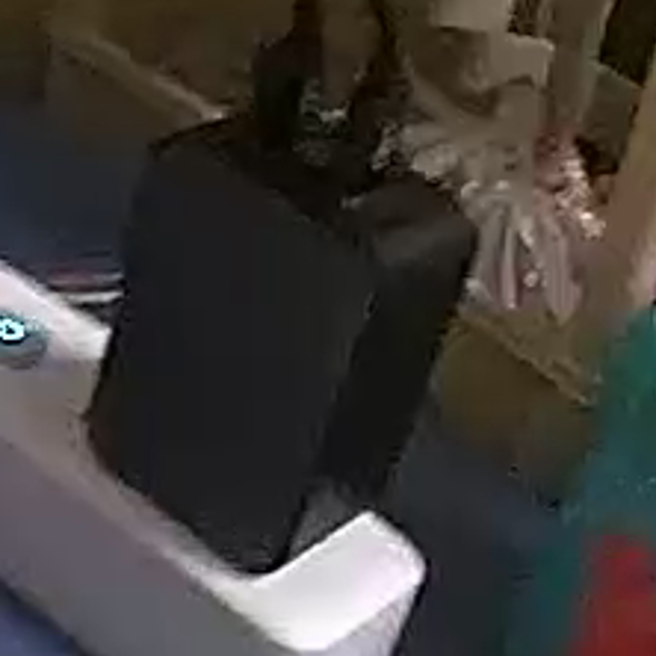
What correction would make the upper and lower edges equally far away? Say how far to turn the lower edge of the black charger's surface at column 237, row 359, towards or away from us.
turn it towards us by 20°
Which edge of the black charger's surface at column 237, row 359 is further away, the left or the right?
the left edge
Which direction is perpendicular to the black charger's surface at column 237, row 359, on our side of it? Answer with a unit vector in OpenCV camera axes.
[-0.45, 0.28, -0.85]
